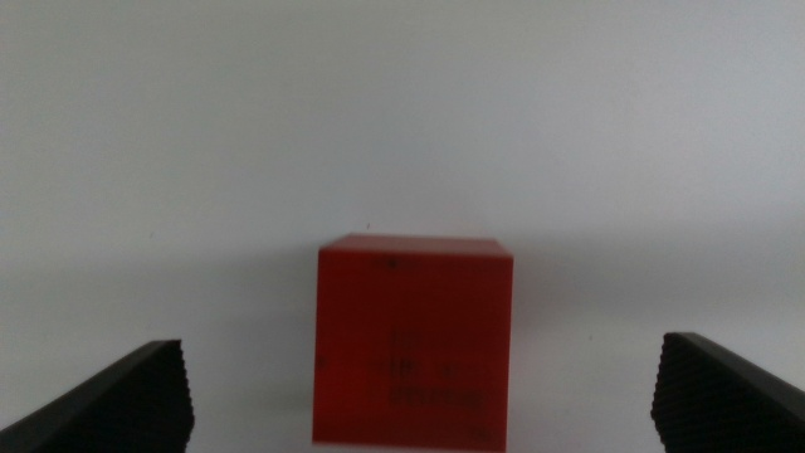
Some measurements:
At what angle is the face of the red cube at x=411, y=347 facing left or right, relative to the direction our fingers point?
Left by 1°
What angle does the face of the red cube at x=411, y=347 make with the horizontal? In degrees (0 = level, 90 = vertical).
4°
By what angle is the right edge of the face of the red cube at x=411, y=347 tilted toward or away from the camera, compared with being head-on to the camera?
0°
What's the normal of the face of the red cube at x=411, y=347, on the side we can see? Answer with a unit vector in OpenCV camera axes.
(-0.02, 0.07, -1.00)
